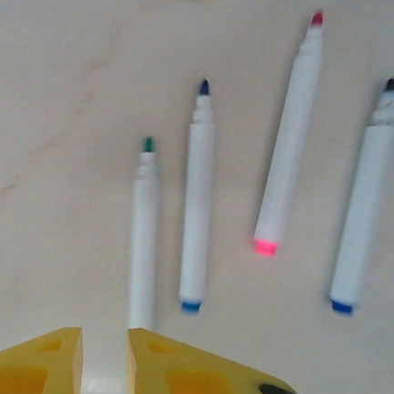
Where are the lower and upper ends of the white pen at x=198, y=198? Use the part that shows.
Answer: x=190, y=312 and x=205, y=80
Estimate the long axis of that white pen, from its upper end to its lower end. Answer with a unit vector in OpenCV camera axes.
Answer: [-0.05, 1.00, 0.07]
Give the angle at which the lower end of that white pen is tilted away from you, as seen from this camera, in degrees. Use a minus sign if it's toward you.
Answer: 5
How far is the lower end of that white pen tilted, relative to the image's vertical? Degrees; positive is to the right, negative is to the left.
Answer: -4
